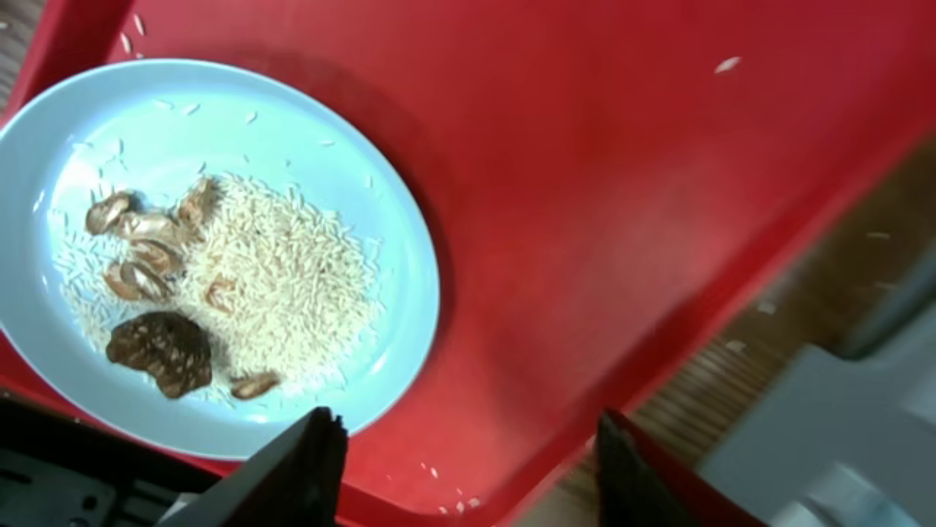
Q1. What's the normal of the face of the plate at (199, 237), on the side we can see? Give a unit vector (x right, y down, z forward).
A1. x=0.09, y=0.36, z=-0.93

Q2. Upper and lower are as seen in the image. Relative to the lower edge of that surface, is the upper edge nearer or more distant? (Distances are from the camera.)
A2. nearer

